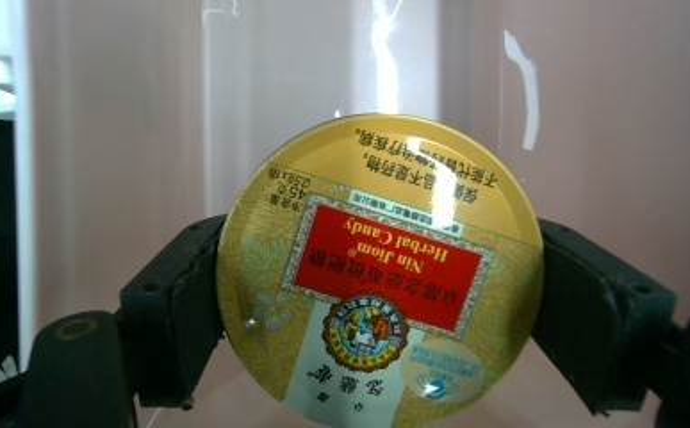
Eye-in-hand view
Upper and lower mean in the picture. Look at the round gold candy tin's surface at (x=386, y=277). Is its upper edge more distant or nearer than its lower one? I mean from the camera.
Nearer
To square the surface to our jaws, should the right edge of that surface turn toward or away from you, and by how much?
Turn it toward me by 2°
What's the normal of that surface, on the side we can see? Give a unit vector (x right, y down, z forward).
(0.05, 0.13, -0.99)
